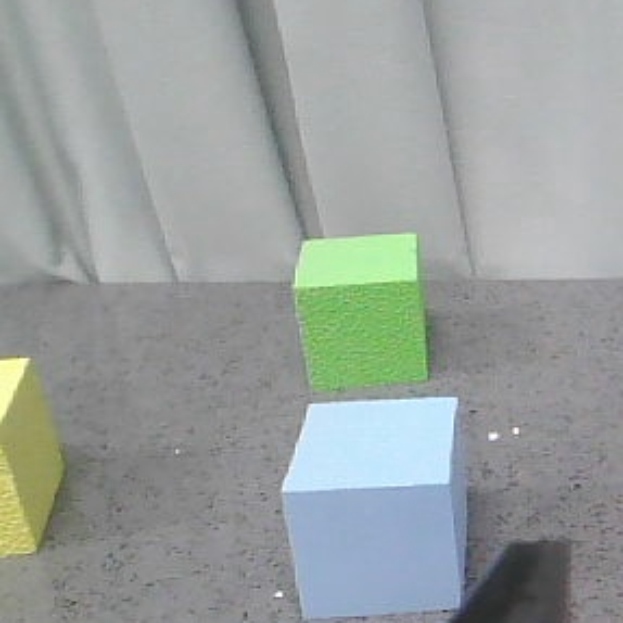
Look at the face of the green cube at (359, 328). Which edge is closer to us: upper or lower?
Upper.
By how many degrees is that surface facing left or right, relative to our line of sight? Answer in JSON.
{"direction": "left", "degrees": 1}
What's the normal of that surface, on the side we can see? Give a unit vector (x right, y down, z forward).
[-0.05, 0.49, -0.87]
